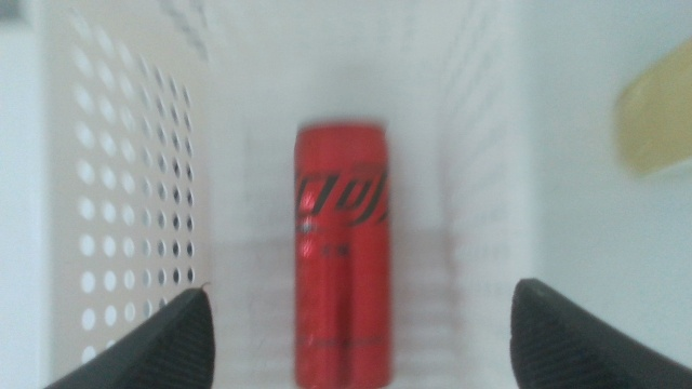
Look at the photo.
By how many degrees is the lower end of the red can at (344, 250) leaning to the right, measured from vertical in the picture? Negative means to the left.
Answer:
1
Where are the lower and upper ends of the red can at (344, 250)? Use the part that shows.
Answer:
(347, 388) and (341, 121)
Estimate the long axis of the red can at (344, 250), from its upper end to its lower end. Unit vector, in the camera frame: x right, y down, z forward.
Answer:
[0.03, 1.00, -0.09]
